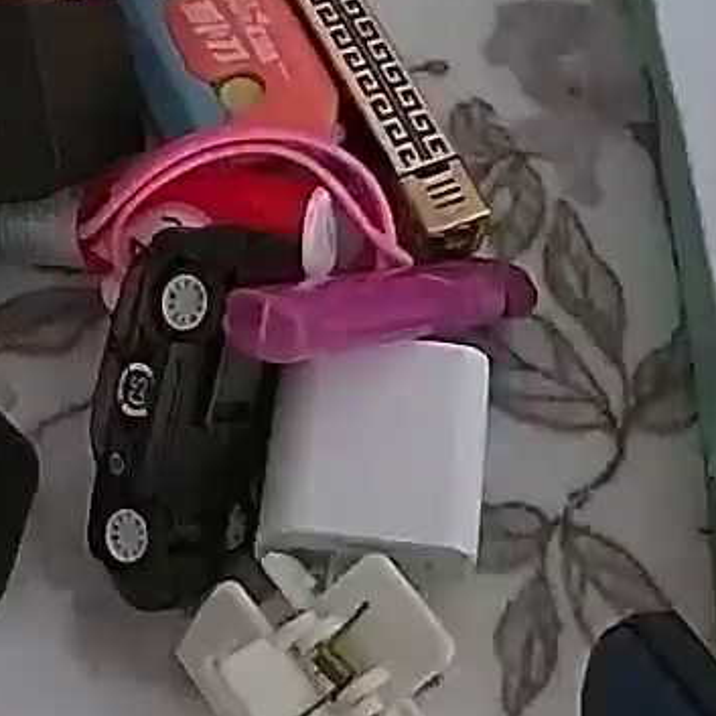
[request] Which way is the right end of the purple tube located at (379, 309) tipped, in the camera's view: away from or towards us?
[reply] Away.
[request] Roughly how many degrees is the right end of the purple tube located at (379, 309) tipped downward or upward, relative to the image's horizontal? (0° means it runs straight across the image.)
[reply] Up by 8°.
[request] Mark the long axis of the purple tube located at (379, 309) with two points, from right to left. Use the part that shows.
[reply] (532, 286) and (224, 331)
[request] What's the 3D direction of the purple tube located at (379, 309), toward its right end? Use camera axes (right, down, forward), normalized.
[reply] (0.68, -0.12, 0.72)
